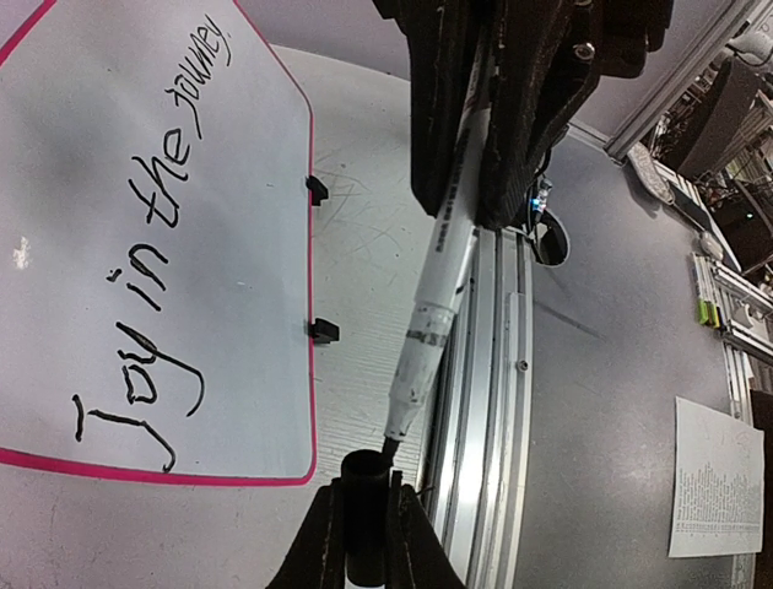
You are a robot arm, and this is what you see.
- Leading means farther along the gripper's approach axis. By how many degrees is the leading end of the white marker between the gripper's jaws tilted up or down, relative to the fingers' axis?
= 66 degrees up
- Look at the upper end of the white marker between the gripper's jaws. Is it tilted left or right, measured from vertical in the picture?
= right
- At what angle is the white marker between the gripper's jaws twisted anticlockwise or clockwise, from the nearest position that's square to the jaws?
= 16 degrees clockwise
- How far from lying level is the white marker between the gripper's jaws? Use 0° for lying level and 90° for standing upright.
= 31 degrees
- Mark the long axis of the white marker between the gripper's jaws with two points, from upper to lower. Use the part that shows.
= (491, 44) and (391, 459)
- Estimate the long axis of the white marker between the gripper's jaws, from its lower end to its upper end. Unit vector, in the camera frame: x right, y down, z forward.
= [0.25, -0.97, -0.03]
